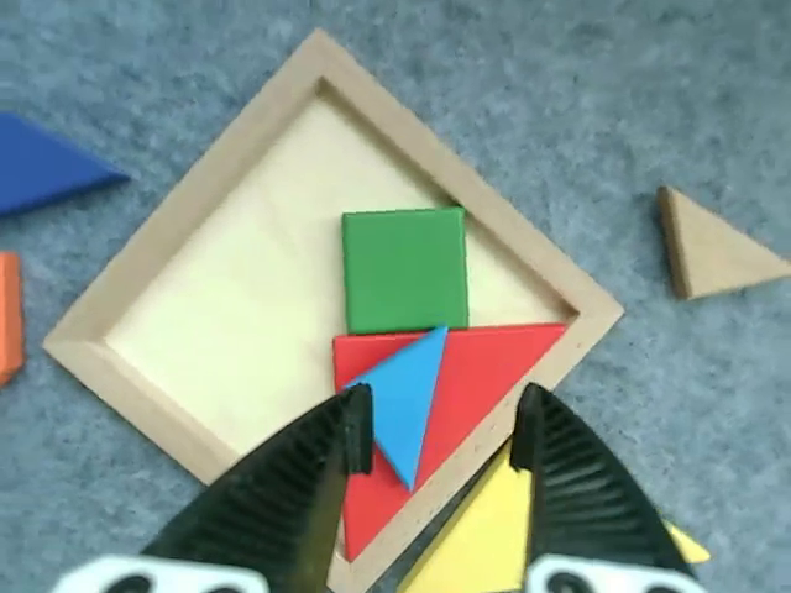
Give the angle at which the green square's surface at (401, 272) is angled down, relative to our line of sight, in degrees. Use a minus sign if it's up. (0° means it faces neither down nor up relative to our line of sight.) 1
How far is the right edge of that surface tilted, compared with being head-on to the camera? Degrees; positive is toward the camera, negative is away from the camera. 0
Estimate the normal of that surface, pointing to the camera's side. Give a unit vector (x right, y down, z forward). x=-0.02, y=0.05, z=-1.00
